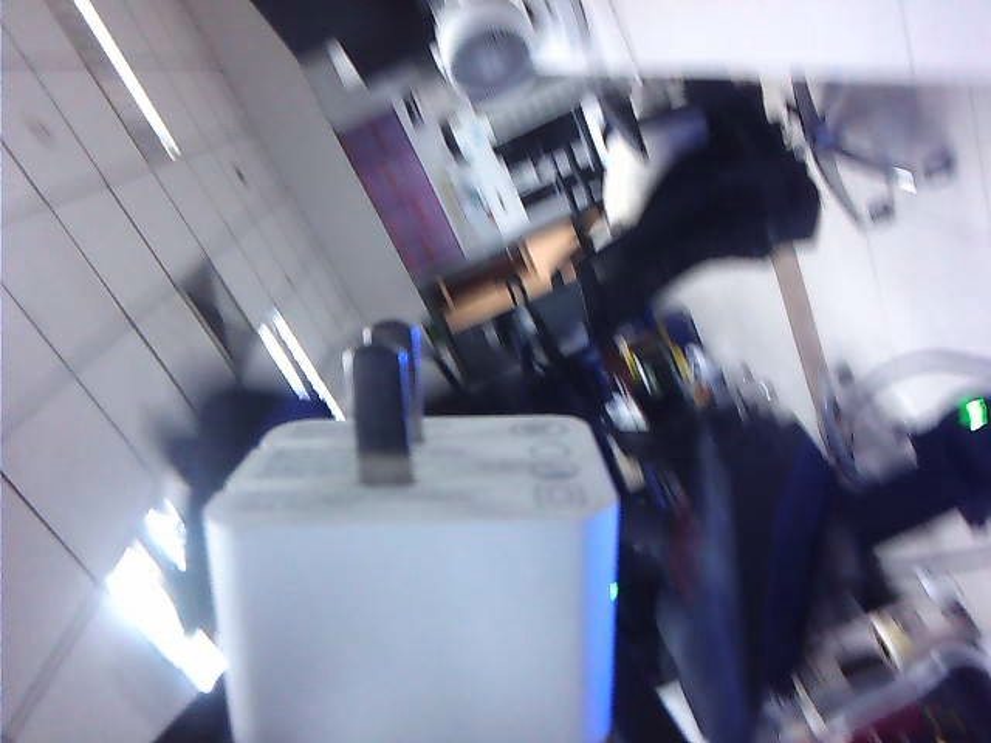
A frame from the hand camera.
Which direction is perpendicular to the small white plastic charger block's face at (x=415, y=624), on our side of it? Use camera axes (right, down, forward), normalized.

[0.02, 0.04, -1.00]

